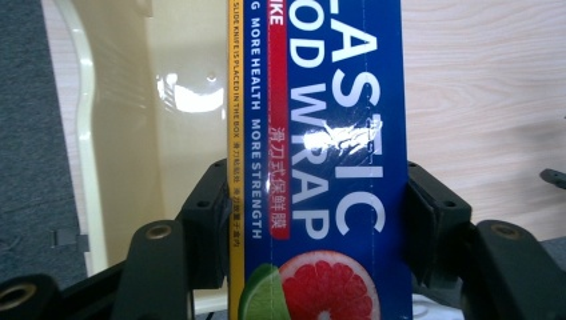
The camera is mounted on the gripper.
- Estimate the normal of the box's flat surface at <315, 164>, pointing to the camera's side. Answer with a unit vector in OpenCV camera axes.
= [0.09, -0.08, -0.99]
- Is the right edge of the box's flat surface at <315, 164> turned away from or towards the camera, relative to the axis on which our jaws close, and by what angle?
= 5 deg away
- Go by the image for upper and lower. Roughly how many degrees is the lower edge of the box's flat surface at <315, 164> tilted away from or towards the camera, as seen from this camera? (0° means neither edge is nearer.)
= 4 deg towards
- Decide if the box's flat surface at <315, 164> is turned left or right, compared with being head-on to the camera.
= right
